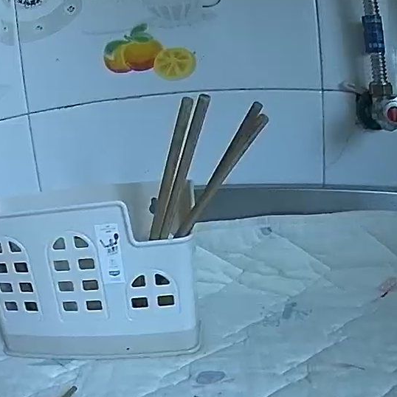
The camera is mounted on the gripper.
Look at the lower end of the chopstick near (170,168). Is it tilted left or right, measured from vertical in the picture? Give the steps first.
Ends: lower (153,240); upper (188,96)
Result: left
